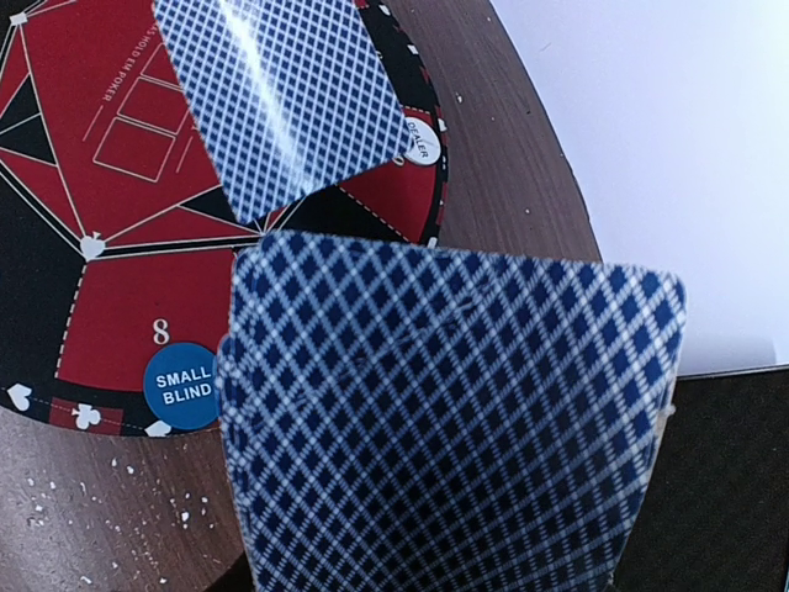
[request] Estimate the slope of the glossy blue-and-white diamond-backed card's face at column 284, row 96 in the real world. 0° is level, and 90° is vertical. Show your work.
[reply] Normal (right, down, forward): [0.08, 0.29, -0.95]
Up: [0.55, -0.20, -0.81]
Result: 41 degrees.
